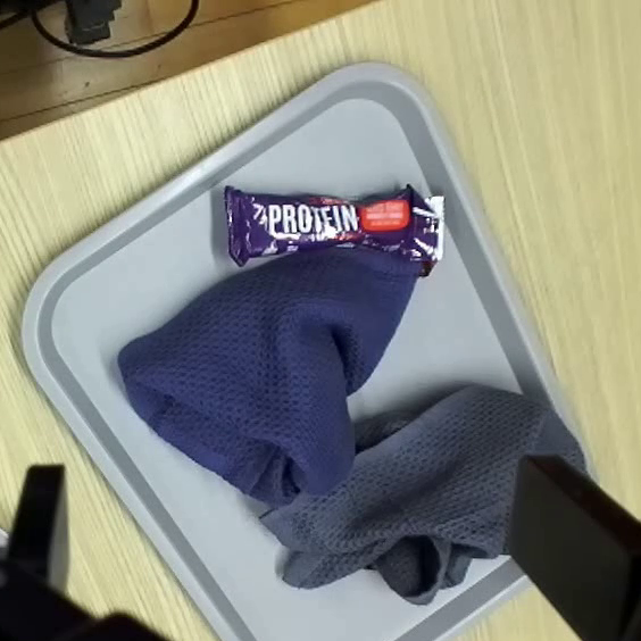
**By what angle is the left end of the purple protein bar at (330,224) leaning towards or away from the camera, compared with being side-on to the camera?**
towards by 25 degrees

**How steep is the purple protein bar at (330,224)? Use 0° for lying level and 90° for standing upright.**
1 degree

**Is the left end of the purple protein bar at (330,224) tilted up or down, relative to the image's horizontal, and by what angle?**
0 degrees

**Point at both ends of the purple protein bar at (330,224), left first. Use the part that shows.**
(223,224) and (444,224)

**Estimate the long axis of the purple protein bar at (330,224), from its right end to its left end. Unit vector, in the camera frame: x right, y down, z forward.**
x=-0.91, y=0.02, z=-0.41

